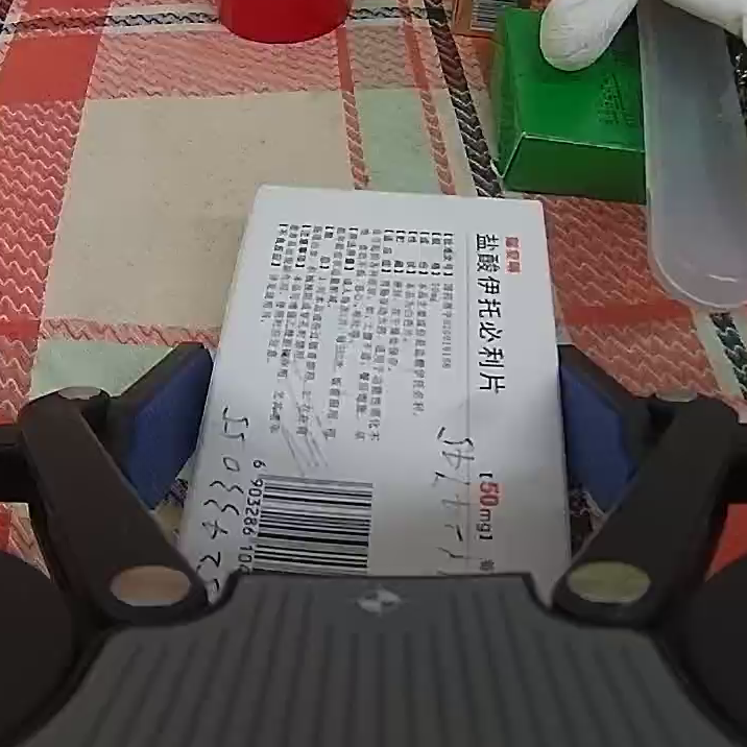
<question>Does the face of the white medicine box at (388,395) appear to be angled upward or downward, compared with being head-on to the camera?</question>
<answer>Up</answer>
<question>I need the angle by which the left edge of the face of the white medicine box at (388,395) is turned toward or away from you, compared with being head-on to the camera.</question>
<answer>Away by 1 degree</answer>
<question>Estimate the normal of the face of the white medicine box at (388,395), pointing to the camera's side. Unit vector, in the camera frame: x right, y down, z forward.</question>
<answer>x=-0.02, y=-0.50, z=-0.87</answer>
